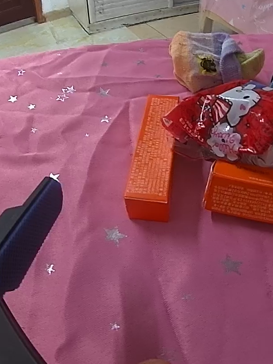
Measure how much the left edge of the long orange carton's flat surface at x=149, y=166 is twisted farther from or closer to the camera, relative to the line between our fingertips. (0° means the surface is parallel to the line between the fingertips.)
0°
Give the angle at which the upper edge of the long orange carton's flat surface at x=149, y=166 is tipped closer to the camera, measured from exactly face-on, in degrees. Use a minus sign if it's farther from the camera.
-38
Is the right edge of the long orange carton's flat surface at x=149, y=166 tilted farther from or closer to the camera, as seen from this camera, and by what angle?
Closer to the camera by 4°
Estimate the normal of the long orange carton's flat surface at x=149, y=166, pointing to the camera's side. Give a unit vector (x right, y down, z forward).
x=-0.09, y=-0.57, z=-0.82
